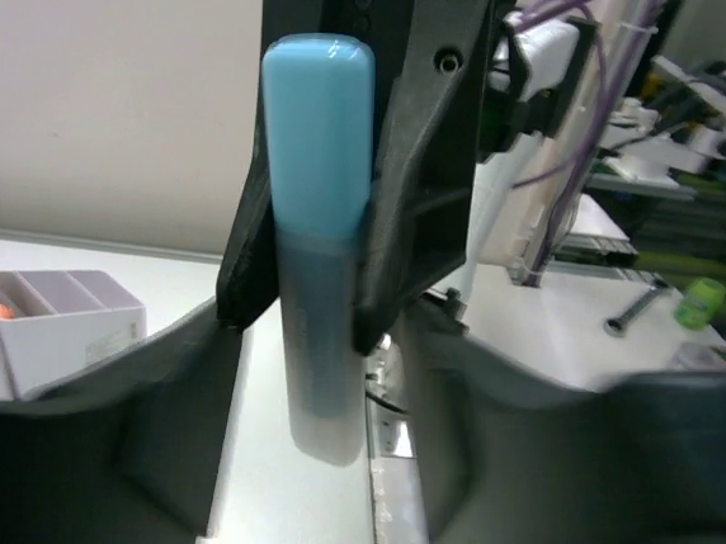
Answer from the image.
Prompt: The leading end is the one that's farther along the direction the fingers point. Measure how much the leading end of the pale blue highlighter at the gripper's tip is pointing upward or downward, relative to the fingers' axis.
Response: 67° upward

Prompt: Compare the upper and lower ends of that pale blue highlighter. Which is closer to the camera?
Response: the upper end

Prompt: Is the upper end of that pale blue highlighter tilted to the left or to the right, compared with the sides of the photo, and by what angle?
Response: 0°

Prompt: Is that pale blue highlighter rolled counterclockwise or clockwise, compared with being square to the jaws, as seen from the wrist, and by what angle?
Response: 2° clockwise

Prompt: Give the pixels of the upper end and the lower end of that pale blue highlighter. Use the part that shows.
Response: column 321, row 34 and column 319, row 465

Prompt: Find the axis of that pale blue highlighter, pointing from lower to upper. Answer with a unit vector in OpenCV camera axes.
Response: [0.05, -0.86, -0.50]

